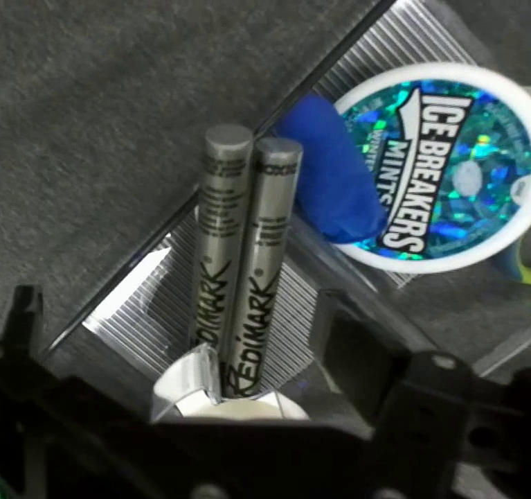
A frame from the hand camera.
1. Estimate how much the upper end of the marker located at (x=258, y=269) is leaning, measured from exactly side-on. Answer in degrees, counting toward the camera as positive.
26
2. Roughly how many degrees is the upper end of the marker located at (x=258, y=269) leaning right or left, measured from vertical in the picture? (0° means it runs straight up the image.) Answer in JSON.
{"direction": "right", "degrees": 10}
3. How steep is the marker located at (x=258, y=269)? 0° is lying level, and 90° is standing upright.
5 deg
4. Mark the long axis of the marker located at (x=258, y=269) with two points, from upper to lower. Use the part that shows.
(x=281, y=138) and (x=236, y=399)
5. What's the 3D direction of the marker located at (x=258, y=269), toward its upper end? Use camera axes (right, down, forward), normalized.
(0.15, -0.91, -0.38)
